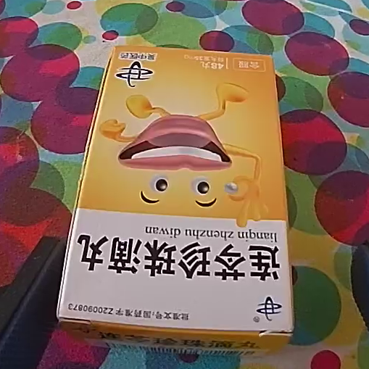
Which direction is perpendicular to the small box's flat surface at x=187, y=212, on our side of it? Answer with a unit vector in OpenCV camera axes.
x=0.02, y=-0.51, z=-0.86
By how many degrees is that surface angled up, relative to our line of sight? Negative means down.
27
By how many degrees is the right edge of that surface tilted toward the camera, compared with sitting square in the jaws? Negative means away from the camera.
-4
